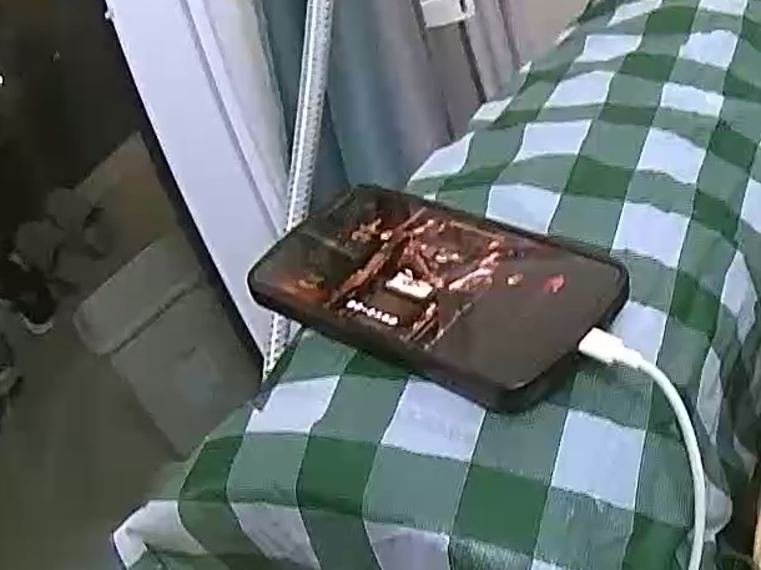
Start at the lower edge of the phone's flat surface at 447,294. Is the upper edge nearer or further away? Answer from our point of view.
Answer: further away
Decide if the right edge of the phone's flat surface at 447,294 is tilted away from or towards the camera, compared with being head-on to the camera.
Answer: towards
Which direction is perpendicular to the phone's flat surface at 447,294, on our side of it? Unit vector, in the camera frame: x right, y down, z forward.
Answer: x=-0.26, y=-0.78, z=-0.58
